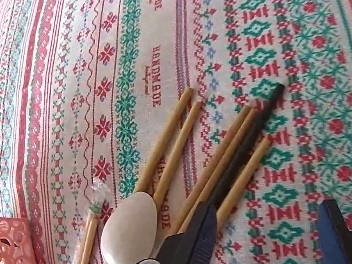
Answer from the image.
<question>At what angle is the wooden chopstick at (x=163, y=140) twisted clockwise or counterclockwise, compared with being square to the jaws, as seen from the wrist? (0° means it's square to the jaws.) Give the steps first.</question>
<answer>Ends: upper (x=191, y=87); lower (x=138, y=194)
Axis, lower to upper (right, down, forward): [0.46, -0.88, -0.11]
Fingers: [0.28, -0.27, 0.92]
Result: 29 deg clockwise</answer>
